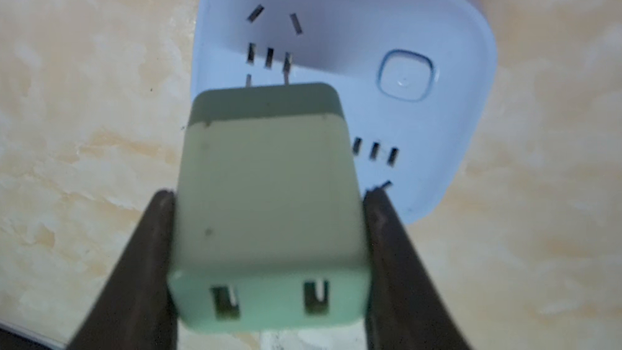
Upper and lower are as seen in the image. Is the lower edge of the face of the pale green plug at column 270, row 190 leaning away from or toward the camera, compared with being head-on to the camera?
Toward
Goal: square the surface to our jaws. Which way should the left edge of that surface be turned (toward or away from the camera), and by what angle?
Turn it toward the camera by 5 degrees
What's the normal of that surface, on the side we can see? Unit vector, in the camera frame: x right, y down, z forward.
(-0.02, -0.58, -0.82)
